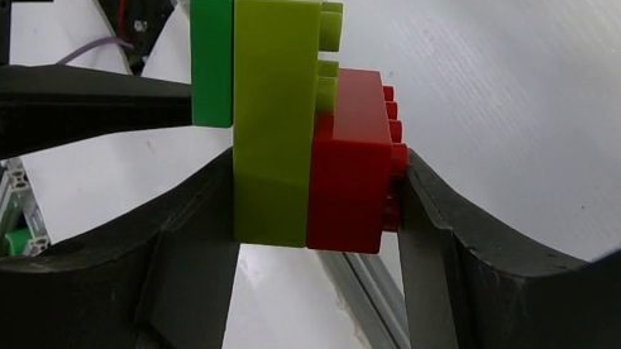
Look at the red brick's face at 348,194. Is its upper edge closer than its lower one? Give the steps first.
Normal (right, down, forward): x=-0.06, y=0.44, z=-0.90
Result: Yes
